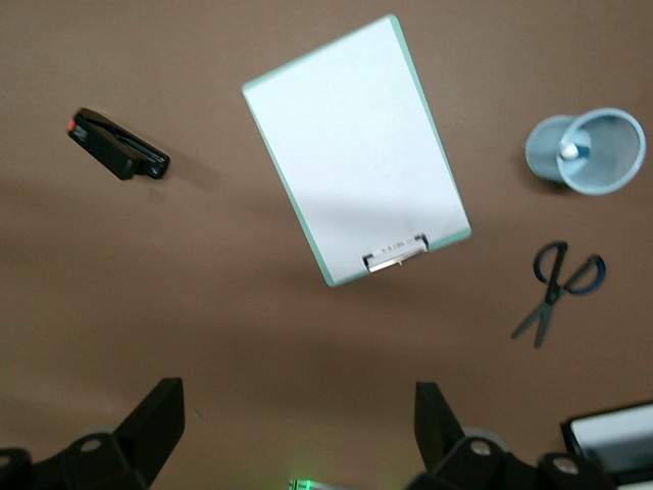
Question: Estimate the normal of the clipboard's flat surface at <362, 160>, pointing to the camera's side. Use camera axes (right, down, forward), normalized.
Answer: [-0.10, 0.24, -0.97]

